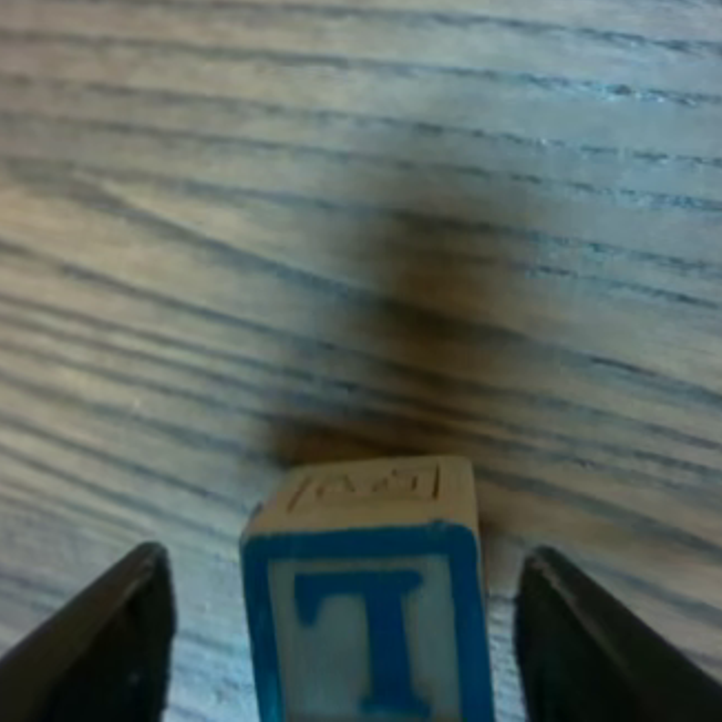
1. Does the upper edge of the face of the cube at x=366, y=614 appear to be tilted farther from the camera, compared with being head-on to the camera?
no
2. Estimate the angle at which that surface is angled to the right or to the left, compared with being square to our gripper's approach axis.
8 degrees to the left
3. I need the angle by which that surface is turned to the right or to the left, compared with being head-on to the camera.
7 degrees to the left
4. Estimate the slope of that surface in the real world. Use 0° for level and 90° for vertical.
1 degree
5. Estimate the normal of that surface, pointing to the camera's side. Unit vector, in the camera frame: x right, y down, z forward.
[-0.12, 0.12, -0.99]
